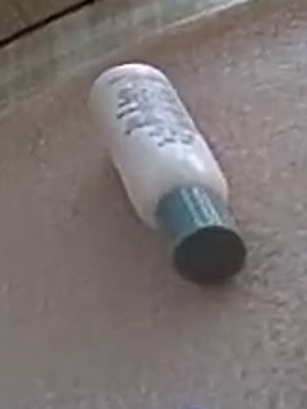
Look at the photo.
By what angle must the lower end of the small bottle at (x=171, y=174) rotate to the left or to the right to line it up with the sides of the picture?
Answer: Turn it left by 27 degrees
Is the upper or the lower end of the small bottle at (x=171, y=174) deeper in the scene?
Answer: Upper
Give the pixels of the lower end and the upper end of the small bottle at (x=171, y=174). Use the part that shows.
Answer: (x=224, y=283) and (x=115, y=66)
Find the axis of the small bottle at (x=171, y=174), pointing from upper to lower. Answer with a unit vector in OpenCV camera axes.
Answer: [0.25, 0.62, -0.75]
